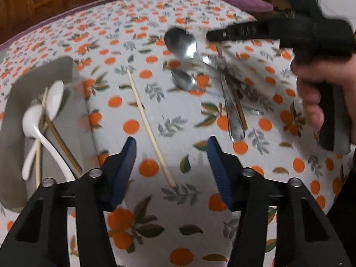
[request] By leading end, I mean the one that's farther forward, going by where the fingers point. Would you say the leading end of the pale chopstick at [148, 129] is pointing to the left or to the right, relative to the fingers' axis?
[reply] left
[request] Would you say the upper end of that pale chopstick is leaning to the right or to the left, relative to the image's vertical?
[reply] left
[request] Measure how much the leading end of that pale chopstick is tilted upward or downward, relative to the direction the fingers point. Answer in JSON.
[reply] {"direction": "up", "degrees": 34}
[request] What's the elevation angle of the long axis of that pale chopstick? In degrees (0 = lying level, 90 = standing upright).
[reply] 1°
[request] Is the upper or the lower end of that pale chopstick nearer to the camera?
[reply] lower
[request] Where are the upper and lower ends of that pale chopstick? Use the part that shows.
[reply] [127, 69] and [173, 187]
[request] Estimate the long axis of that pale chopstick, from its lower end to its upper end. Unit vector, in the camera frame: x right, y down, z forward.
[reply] x=-0.40, y=-0.81, z=0.43
